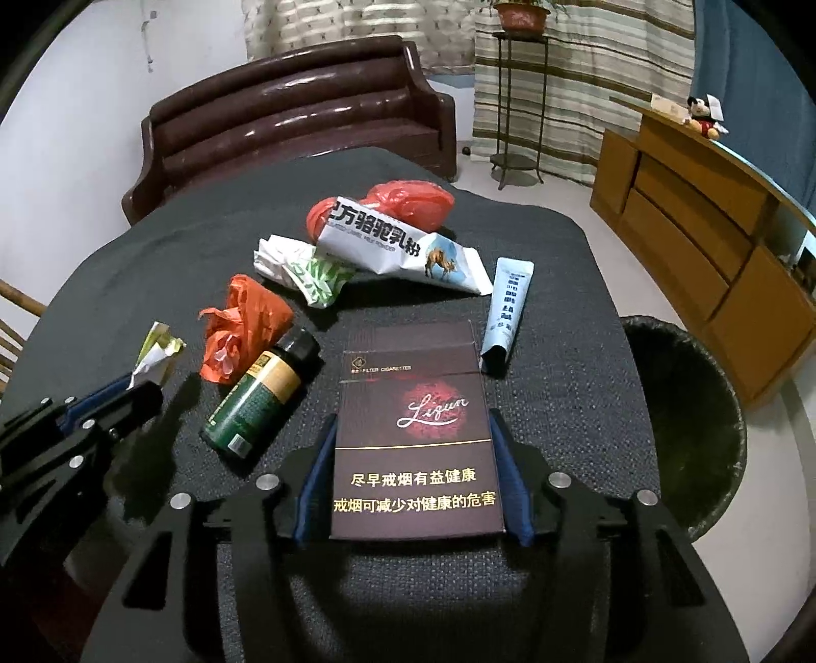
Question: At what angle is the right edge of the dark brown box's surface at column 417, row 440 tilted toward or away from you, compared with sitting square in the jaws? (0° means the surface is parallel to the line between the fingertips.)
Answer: toward me by 4 degrees

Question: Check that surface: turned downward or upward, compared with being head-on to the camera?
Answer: upward

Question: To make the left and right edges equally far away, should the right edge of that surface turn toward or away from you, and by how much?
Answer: turn it away from me by 3 degrees

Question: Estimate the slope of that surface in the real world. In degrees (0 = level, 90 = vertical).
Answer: 0 degrees

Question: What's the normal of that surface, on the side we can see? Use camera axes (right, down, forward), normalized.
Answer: x=-0.08, y=-0.66, z=-0.75

